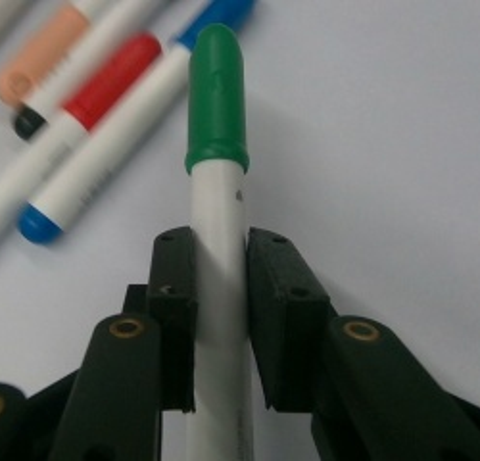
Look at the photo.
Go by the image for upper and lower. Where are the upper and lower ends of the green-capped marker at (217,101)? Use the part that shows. (218,23) and (216,172)
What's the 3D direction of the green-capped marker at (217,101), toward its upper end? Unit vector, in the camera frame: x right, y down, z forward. (-0.01, -0.94, 0.34)
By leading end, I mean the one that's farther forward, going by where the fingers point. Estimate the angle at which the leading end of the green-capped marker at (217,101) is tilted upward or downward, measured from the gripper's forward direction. 53 degrees upward
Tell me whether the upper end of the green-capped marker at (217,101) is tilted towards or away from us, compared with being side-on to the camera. away from us
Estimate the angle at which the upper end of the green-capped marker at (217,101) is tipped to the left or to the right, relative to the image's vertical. 1 degree to the right
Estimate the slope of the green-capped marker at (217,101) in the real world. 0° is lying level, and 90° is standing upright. 0 degrees
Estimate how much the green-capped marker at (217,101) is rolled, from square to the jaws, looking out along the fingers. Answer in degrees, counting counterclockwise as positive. -3
